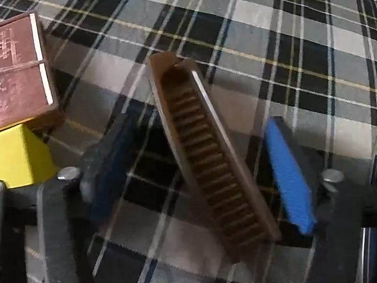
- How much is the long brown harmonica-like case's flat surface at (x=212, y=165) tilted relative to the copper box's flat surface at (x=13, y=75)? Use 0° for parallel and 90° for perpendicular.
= 4 degrees
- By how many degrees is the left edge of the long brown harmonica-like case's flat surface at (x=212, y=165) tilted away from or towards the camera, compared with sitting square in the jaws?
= 4 degrees towards
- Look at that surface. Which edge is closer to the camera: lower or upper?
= Lower
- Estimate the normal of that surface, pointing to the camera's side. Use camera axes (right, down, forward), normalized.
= [0.04, -0.33, -0.94]
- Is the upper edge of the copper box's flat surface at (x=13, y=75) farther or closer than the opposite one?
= Farther
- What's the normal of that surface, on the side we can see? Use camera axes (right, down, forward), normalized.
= [0.11, -0.33, -0.94]
